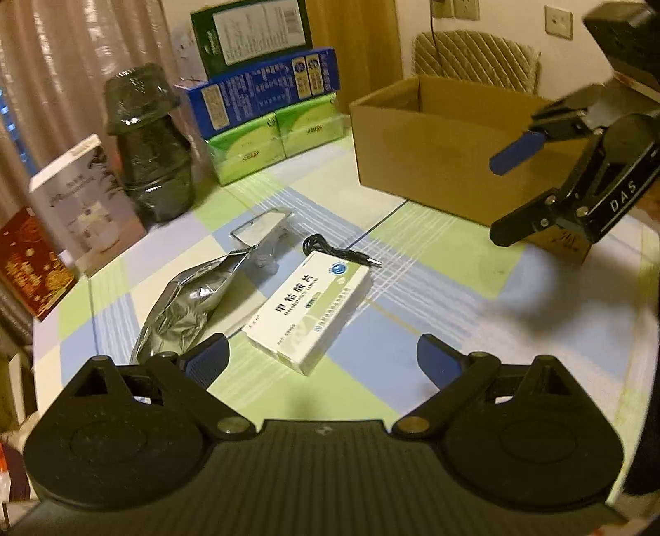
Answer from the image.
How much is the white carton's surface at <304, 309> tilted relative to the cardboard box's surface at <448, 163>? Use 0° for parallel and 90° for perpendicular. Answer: 87 degrees
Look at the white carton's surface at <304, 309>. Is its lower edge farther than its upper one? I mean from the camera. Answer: No
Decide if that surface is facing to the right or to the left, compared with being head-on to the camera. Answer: Left
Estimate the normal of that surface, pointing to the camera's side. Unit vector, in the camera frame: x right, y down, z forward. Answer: [-0.16, -0.70, -0.69]
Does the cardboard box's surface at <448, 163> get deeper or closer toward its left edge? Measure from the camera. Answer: Deeper
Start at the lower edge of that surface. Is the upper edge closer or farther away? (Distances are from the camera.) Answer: Closer
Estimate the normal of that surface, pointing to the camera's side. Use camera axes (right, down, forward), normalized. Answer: [-0.62, 0.65, -0.44]
